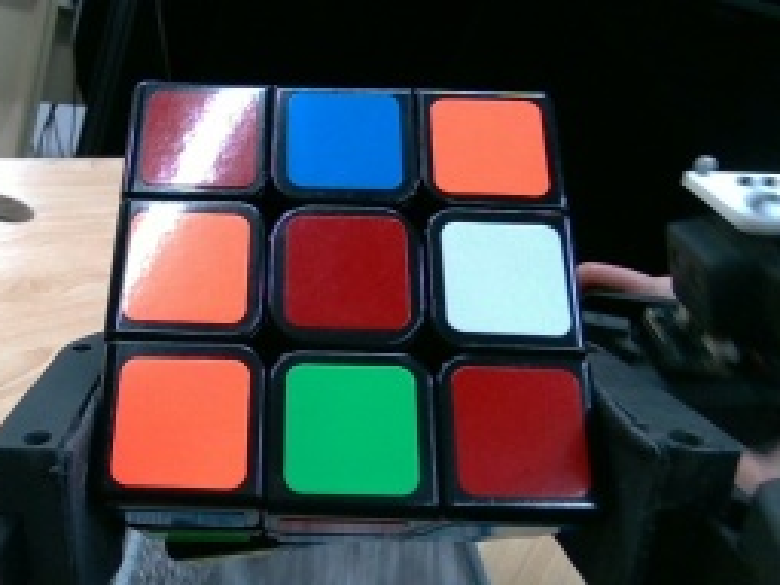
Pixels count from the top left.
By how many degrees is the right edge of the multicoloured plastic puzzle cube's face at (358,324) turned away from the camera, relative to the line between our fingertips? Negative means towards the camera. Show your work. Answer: Normal (right, down, forward): (0.15, -0.40, -0.91)
Line between the fingertips: (0.98, 0.01, 0.19)
Result: -2
